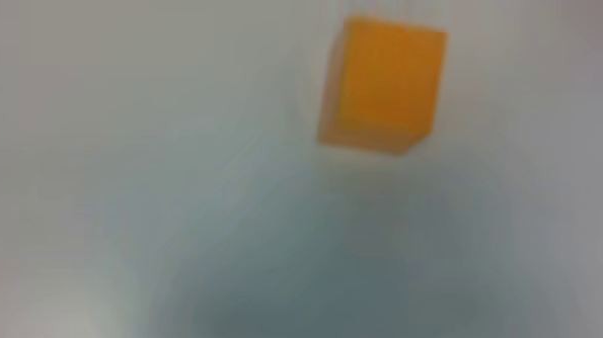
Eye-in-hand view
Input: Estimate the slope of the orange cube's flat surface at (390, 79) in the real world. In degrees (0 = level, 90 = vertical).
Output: 2 degrees.
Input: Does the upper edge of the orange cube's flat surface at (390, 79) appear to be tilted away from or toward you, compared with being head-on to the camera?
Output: Away.
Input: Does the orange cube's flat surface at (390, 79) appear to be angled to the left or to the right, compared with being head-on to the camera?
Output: Right.
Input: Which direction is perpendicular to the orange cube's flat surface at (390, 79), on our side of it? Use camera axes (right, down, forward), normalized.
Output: (0.14, -0.13, -0.98)
